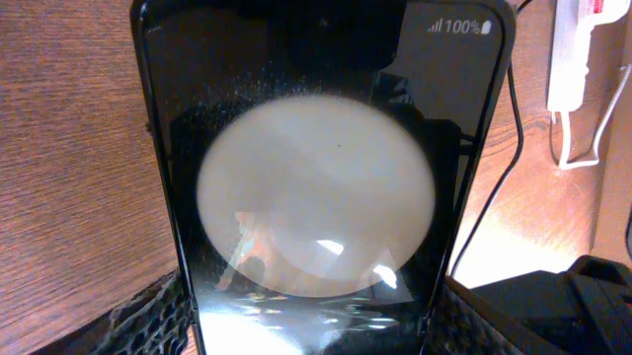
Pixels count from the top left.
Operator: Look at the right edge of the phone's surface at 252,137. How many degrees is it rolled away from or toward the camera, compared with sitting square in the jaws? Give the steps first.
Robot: Normal (right, down, forward): x=-0.01, y=0.39, z=-0.92
Line between the fingertips: x=1.00, y=0.01, z=0.00
Result: 0°
